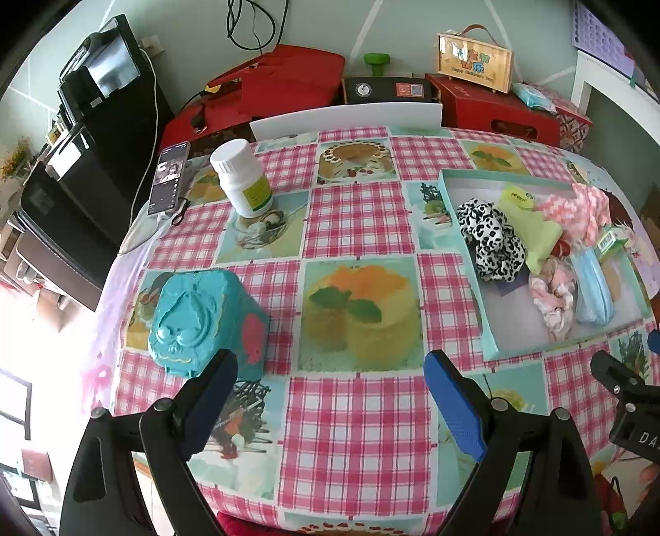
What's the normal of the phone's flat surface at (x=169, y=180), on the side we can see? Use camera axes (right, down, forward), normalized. [-0.03, -0.20, -0.98]
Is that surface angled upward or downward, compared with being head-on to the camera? Up
